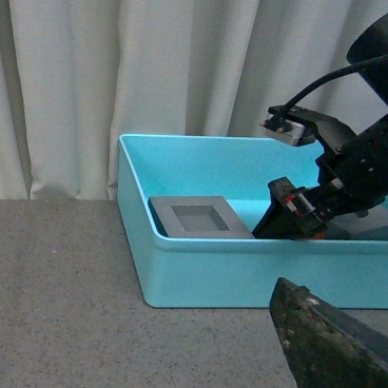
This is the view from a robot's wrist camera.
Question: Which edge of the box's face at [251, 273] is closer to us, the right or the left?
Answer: left

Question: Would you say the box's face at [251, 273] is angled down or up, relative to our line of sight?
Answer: down

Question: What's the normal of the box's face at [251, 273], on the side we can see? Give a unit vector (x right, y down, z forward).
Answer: (0.26, 0.61, -0.75)

